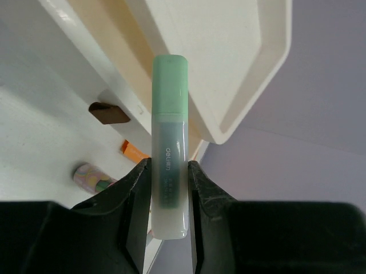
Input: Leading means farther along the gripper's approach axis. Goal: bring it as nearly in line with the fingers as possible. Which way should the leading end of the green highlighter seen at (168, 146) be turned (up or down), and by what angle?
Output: turn it down by 39°
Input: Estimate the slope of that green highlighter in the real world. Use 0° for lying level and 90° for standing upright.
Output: 14°
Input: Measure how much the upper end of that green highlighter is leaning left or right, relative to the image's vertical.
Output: 0°
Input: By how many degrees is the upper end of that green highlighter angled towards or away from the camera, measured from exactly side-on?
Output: towards the camera by 2°
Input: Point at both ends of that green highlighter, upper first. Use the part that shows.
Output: (169, 54) and (168, 239)
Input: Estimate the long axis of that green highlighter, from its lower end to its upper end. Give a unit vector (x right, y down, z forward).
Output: (0.01, -1.00, 0.01)
